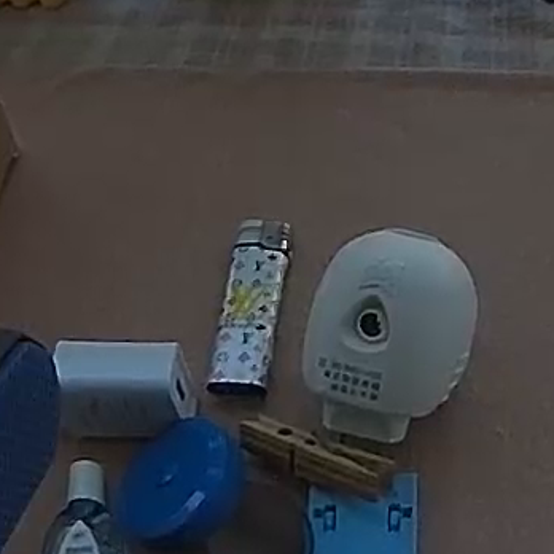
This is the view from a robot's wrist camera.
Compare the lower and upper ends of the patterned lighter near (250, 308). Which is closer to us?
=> lower
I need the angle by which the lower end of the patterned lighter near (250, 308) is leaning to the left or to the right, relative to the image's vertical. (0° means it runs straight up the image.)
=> 9° left
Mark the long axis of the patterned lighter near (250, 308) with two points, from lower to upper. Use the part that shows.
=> (237, 397) and (264, 219)
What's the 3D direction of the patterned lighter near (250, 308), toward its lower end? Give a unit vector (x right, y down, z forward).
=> [-0.11, 0.78, -0.62]
